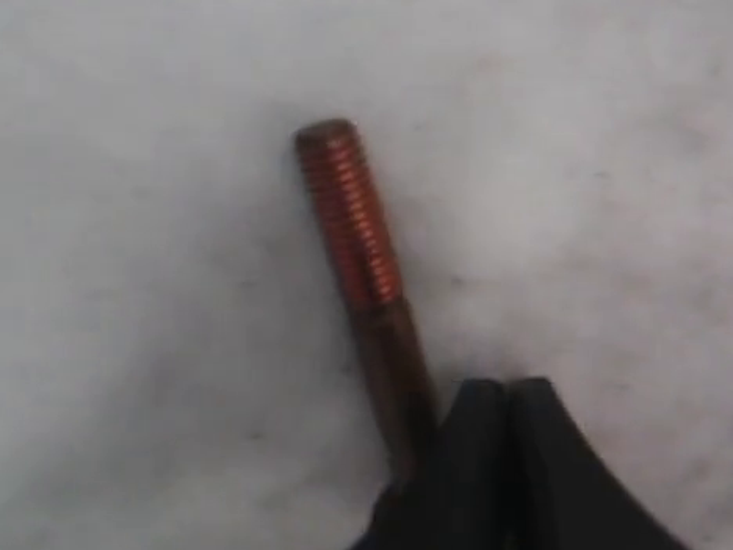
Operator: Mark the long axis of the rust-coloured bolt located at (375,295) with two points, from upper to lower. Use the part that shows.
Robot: (324,122) and (427,474)
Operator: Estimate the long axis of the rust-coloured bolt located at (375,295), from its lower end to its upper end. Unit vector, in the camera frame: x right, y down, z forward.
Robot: x=-0.26, y=-0.88, z=-0.39
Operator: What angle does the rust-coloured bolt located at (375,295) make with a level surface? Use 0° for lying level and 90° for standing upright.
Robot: 2°.
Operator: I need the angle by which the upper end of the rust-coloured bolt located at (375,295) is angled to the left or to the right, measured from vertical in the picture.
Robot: Left by 16°.
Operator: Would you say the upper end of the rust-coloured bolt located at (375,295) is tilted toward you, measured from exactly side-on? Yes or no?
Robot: Yes.
